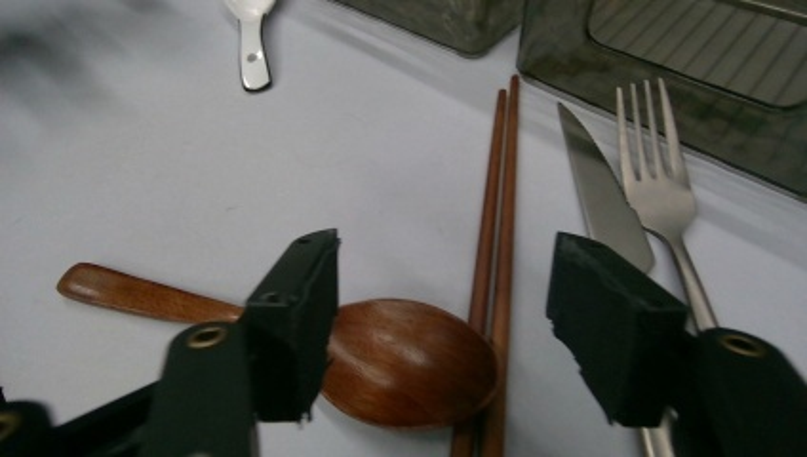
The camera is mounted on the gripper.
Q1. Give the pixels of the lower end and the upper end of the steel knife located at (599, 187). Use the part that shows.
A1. (640, 275) and (560, 102)

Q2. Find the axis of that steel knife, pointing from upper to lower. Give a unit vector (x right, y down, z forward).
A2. x=0.07, y=0.81, z=-0.58

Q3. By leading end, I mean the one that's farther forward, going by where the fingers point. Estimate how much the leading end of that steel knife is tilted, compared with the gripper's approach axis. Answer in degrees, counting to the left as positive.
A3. 5

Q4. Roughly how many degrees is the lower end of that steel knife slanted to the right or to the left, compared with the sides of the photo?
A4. To the right by 25 deg.

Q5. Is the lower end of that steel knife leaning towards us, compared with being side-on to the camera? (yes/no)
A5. Yes.

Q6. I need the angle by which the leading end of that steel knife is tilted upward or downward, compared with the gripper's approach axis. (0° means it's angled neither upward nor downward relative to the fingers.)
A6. Upward by 36 deg.

